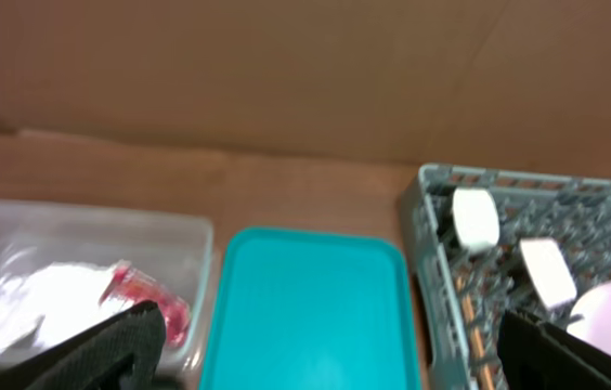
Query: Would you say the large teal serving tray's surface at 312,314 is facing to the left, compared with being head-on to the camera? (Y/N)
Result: N
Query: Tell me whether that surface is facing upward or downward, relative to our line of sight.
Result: upward
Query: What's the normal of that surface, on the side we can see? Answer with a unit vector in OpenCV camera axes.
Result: (0.12, -0.58, -0.81)
